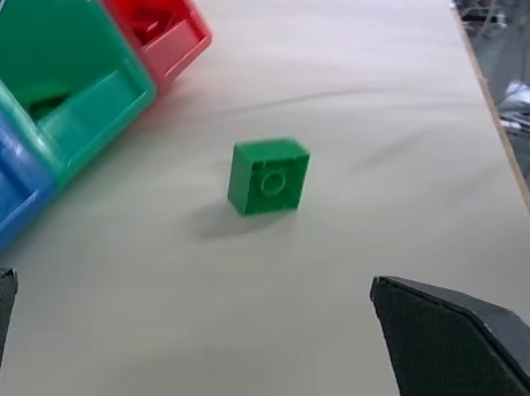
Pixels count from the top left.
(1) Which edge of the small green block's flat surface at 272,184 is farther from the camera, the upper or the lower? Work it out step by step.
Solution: Normal (right, down, forward): x=0.45, y=0.51, z=-0.73
Result: lower
